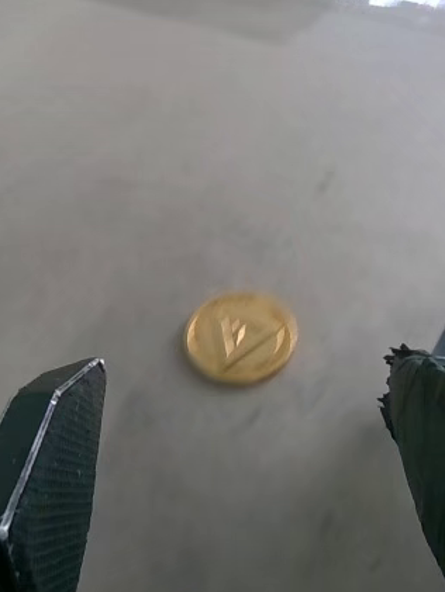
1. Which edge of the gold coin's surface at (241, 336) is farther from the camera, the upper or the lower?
upper
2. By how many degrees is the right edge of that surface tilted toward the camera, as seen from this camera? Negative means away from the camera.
0
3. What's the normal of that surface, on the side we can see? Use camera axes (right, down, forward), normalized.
(-0.03, -0.57, -0.82)
